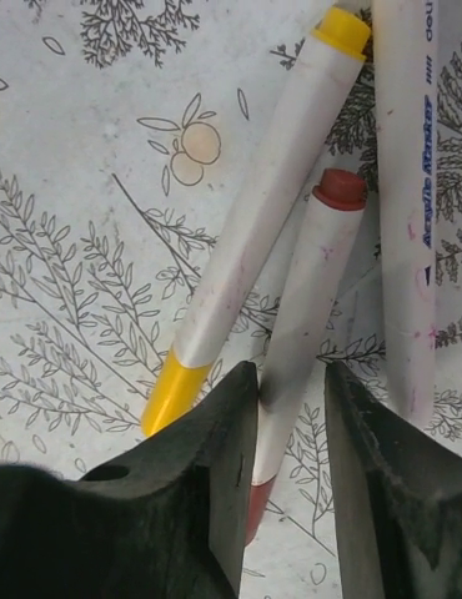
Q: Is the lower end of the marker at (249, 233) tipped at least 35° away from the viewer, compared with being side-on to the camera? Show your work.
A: Ends: lower (155, 438); upper (351, 13)
Axis, upper to lower (right, down, forward): x=-0.38, y=0.81, z=0.44
Result: no
